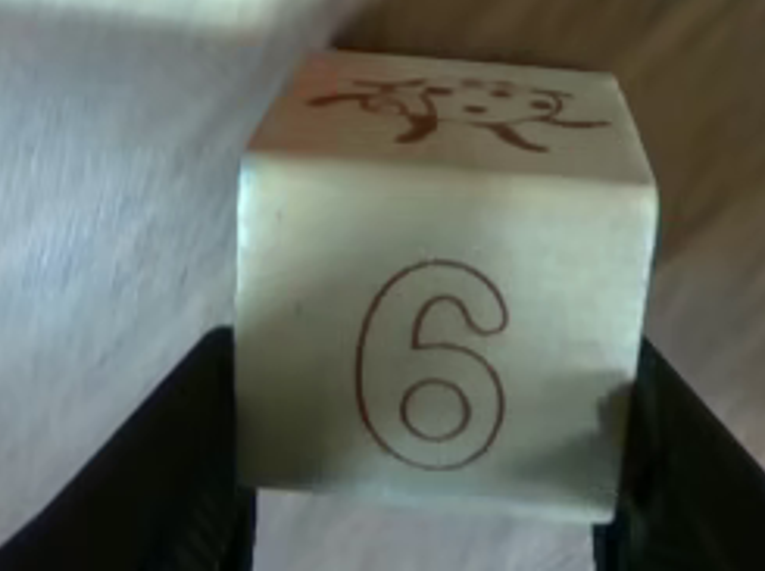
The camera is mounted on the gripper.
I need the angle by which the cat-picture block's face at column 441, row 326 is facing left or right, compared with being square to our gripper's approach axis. 2° left
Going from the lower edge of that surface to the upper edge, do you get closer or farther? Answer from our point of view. closer
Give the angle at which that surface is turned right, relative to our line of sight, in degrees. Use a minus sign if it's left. -2
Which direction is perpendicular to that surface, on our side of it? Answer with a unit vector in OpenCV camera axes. [-0.09, 0.39, -0.92]
